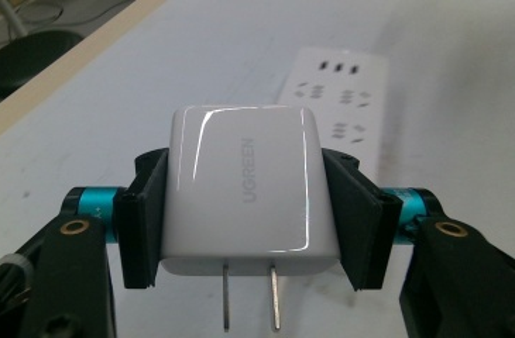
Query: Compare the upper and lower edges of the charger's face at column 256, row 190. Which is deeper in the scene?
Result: upper
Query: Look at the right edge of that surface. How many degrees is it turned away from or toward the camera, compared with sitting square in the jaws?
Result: toward by 1°
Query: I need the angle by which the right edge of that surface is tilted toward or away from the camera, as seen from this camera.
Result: away by 6°
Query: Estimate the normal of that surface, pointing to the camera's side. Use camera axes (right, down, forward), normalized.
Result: (0.10, -0.48, -0.87)
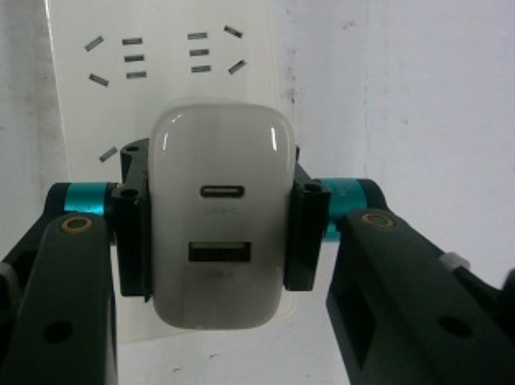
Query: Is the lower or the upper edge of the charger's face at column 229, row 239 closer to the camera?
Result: upper
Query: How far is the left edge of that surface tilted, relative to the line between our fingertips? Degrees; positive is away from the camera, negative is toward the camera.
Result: -2
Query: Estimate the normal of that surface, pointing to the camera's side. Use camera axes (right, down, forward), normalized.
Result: (0.24, 0.24, -0.94)
